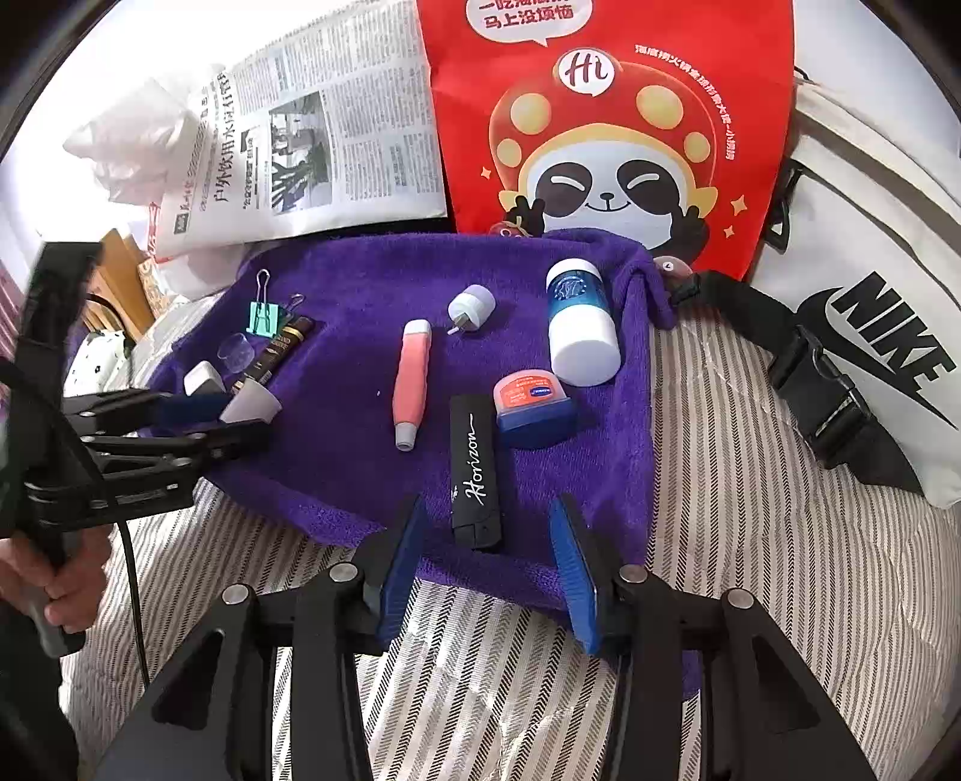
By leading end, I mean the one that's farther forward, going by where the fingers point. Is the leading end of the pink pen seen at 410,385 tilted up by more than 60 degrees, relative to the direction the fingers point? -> No
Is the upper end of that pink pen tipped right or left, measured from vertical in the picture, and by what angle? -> 7 degrees right
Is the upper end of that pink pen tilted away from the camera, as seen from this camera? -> Yes
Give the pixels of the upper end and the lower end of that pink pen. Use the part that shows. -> 419,319 and 403,451
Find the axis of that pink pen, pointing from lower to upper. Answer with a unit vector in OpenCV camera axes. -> [-0.01, -0.80, 0.61]
